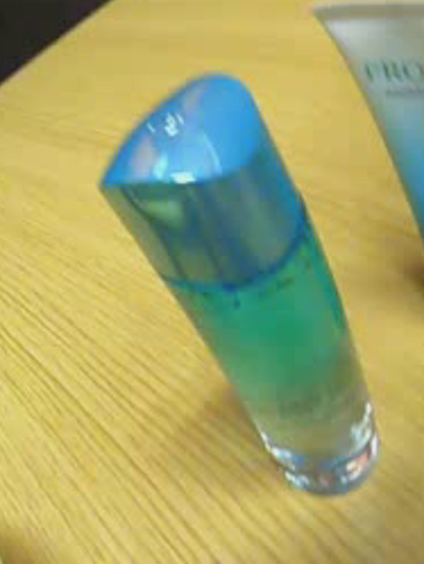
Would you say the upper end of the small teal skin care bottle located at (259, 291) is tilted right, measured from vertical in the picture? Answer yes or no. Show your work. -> Ends: upper (147, 101); lower (342, 491)
Result: no
